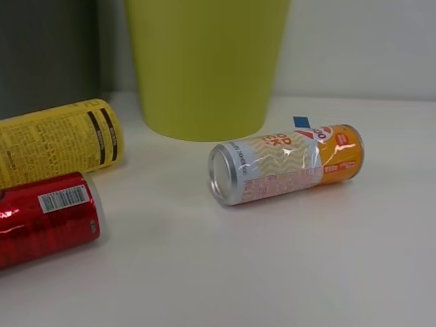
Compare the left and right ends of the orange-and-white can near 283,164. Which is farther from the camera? Right
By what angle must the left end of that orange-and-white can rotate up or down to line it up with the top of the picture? Turn it up by 12°
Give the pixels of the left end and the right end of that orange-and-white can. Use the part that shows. 210,180 and 363,146
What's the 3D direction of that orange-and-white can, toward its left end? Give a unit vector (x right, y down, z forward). x=-0.91, y=0.18, z=-0.37
